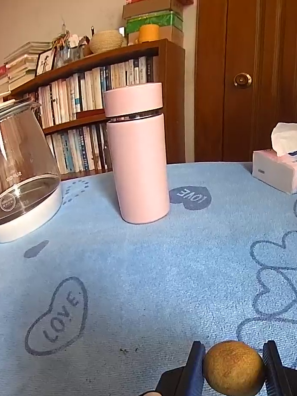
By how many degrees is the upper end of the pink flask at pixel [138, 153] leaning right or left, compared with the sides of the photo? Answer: Left by 4°
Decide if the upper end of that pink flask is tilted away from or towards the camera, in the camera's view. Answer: Towards the camera
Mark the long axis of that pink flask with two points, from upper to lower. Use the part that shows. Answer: [135, 84] and [146, 223]
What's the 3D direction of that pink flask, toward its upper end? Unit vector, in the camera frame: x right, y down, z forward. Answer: x=-0.11, y=-0.90, z=-0.42
